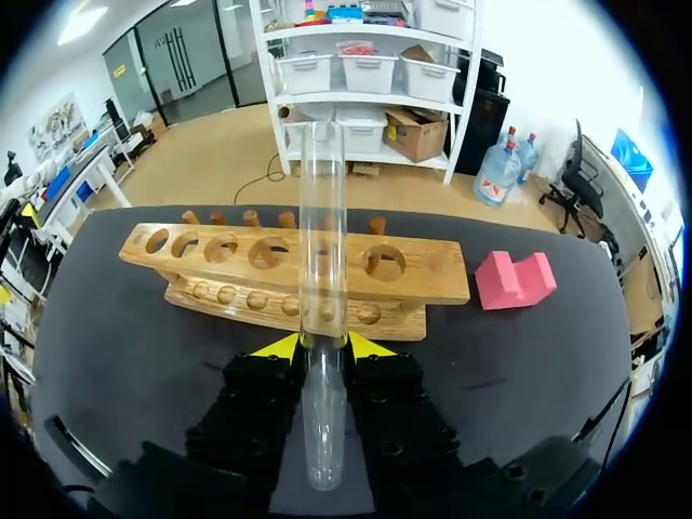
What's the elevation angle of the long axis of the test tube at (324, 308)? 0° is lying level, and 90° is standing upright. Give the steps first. Ends: upper (326, 121); lower (324, 490)
Axis, lower to upper (right, down, forward): x=-0.01, y=-0.99, z=0.16
Up: x=0.01, y=-0.55, z=-0.83
Result: 24°
